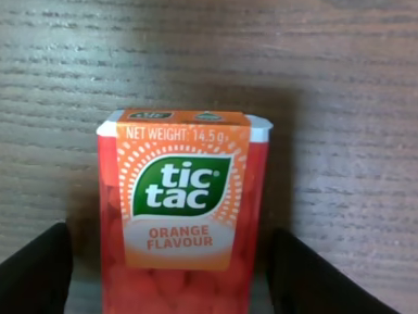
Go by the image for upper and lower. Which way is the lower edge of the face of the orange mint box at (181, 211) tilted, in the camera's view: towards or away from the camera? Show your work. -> Normal (right, down, forward): x=0.10, y=0.34, z=-0.93
Result: away
